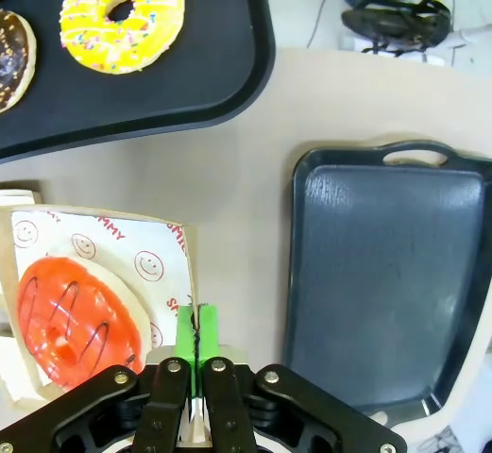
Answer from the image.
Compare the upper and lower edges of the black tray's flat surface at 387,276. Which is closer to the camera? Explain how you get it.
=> Normal (right, down, forward): (0.08, 0.28, -0.96)
Result: upper
